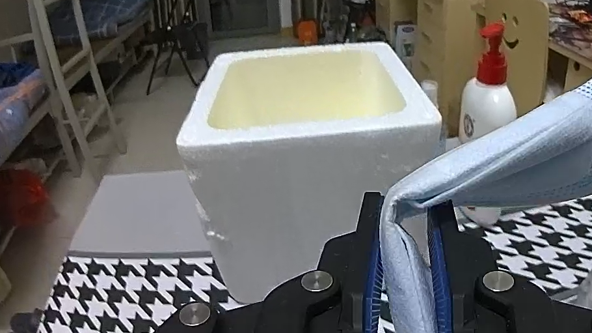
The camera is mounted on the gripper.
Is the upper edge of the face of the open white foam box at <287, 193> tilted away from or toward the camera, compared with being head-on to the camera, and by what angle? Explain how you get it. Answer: Normal (right, down, forward): x=0.03, y=0.55, z=-0.83
Result: Toward by 37 degrees.
